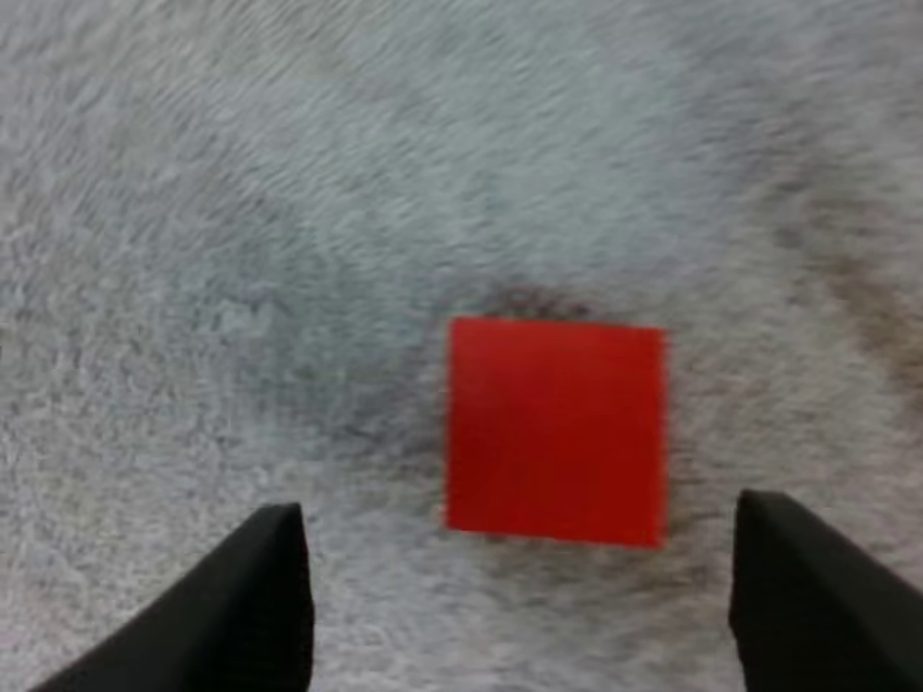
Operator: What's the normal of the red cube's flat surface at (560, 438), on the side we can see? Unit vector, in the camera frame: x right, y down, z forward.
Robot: (-0.12, 0.00, -0.99)
